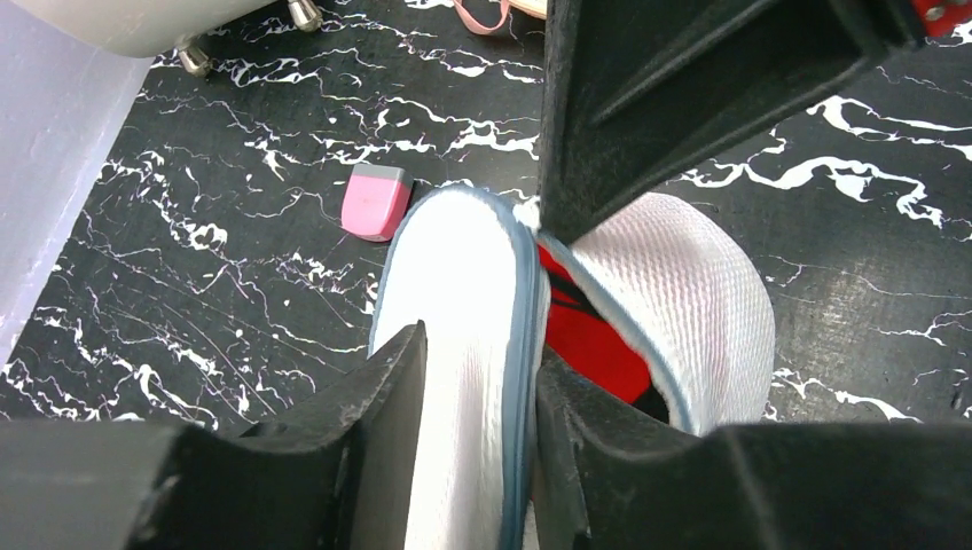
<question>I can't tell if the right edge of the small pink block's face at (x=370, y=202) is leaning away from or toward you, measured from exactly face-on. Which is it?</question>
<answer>Toward</answer>
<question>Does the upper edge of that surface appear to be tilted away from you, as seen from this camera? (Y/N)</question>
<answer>Y</answer>
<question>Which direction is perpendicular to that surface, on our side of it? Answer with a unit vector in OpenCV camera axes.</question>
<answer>(-0.30, -0.17, -0.94)</answer>
